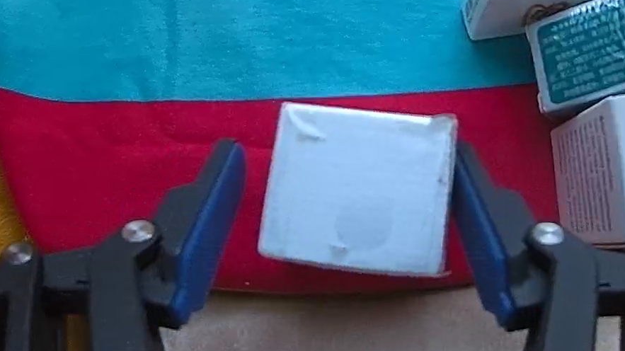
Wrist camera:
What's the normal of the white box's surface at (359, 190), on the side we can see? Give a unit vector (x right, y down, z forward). (-0.13, -0.11, -0.98)
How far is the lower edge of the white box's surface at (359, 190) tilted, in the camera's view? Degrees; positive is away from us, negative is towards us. -4
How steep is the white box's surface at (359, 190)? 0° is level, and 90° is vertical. 3 degrees.
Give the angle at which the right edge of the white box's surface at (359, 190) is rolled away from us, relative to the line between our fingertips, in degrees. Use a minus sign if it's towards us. -4
